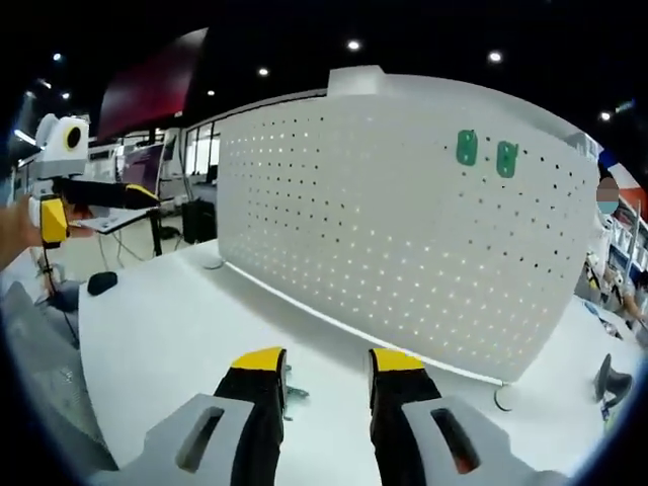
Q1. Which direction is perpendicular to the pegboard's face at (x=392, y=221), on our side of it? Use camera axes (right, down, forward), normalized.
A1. x=-0.54, y=0.23, z=-0.81

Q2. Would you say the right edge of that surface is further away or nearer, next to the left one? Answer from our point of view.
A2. nearer

